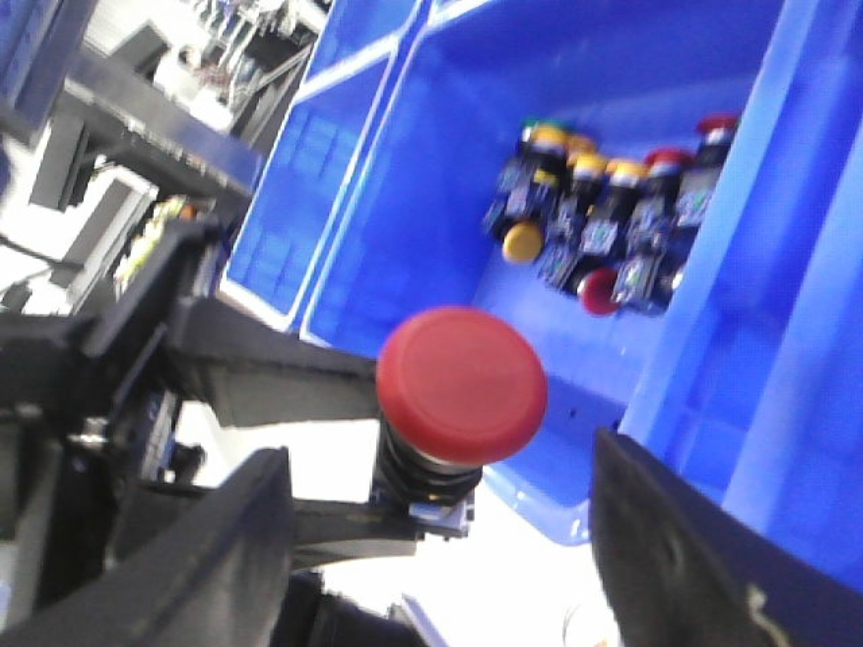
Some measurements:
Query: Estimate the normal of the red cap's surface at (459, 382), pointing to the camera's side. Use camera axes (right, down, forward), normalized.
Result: (0.10, -0.51, -0.85)
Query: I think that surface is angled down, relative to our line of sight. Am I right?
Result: No.
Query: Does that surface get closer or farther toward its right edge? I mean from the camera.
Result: Farther.
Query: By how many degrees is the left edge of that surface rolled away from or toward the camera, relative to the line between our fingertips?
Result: Toward by 7 degrees.
